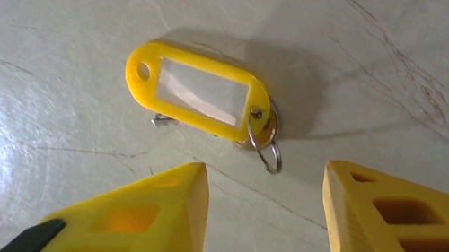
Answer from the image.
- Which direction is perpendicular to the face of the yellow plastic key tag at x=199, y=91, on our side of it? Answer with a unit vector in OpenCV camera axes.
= [-0.37, 0.42, -0.83]
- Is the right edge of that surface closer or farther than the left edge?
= closer
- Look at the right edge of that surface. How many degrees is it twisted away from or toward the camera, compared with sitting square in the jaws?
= 16° toward the camera
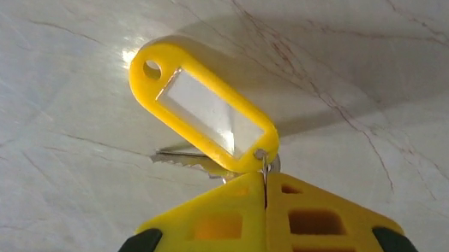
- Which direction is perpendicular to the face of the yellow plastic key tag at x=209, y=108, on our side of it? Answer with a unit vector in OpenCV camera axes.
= [-0.13, 0.61, -0.78]
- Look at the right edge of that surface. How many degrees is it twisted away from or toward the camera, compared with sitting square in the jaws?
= 2° toward the camera
